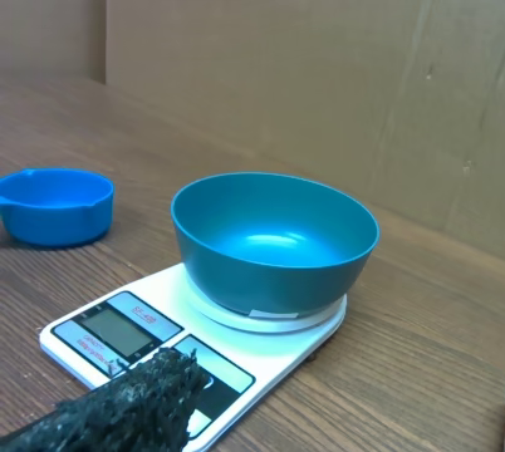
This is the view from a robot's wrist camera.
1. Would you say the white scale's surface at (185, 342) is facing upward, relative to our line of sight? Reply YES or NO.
YES
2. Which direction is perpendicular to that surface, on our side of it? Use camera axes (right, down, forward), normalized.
[0.03, -0.84, -0.54]
